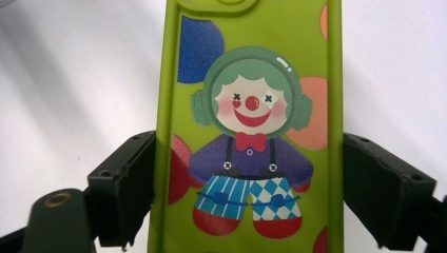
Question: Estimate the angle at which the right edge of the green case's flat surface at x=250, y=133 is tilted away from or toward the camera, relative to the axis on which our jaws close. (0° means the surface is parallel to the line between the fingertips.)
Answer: 1° toward the camera.

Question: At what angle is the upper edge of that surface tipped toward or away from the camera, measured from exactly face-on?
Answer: 5° away from the camera.

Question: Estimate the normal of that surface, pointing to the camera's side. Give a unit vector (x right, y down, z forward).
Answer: [-0.01, -0.11, -0.99]

